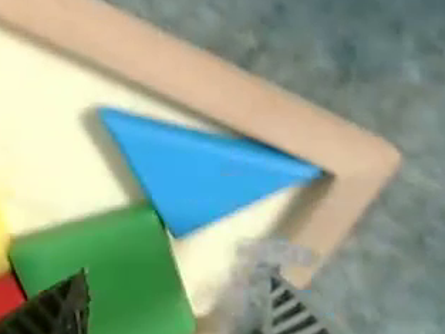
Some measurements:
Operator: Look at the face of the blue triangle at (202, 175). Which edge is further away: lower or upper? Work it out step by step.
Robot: Normal (right, down, forward): [0.12, 0.42, -0.90]
Result: the lower edge
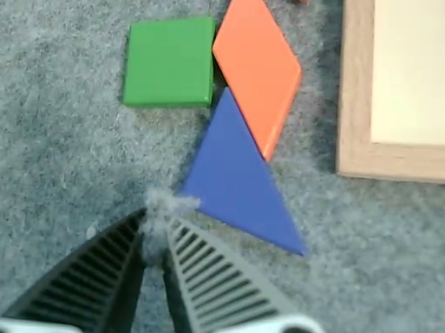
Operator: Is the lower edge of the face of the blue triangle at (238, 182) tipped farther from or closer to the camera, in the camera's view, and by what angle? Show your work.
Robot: Normal (right, down, forward): [-0.20, -0.14, -0.97]
Result: 6° closer to the camera
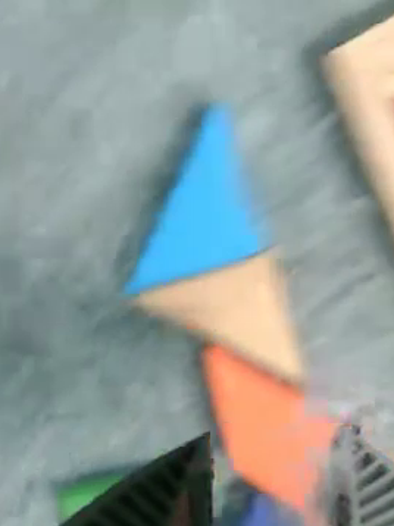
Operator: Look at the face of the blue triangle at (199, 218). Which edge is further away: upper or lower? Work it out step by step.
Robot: Normal (right, down, forward): [-0.15, 0.23, -0.96]
Result: the lower edge
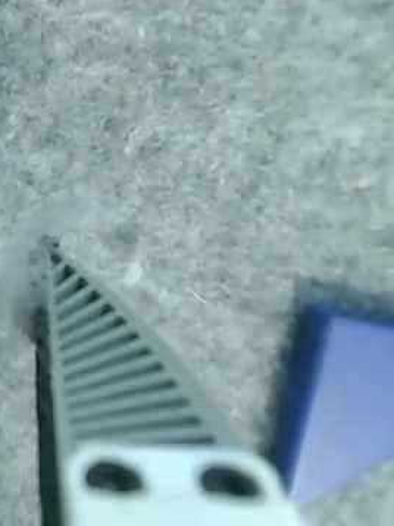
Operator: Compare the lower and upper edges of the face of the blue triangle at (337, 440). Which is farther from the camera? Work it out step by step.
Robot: Normal (right, down, forward): [0.34, 0.22, -0.91]
Result: the lower edge
